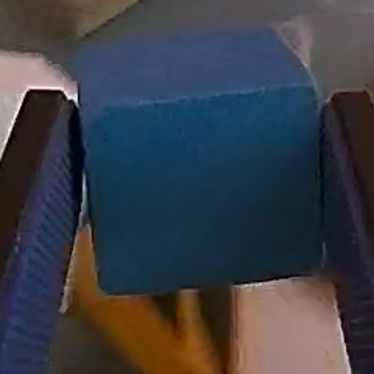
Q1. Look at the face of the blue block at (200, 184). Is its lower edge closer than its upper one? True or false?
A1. false

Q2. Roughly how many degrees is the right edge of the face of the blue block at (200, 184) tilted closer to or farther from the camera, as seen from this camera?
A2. 0°

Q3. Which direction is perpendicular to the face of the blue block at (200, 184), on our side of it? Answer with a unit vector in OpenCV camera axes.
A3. x=-0.01, y=0.42, z=-0.91

